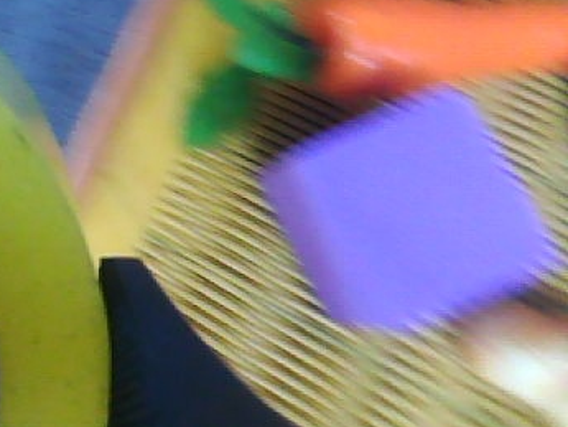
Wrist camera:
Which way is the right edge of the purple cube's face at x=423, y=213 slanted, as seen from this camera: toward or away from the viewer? away
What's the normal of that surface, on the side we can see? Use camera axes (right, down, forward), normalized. x=0.30, y=-0.09, z=-0.95
